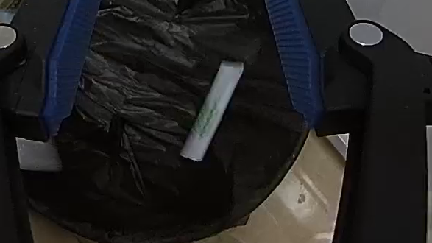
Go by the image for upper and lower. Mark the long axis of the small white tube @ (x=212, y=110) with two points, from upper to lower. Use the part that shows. (x=234, y=59) and (x=188, y=159)
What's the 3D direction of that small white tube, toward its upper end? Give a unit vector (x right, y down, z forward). [0.39, -0.92, -0.07]
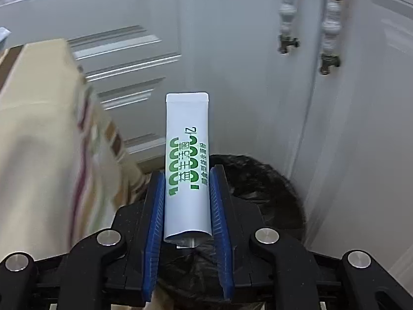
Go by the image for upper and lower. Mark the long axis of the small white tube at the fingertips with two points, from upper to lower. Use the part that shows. (x=189, y=92) and (x=185, y=247)
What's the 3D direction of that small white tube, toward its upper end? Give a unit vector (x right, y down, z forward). [-0.02, -0.77, 0.63]
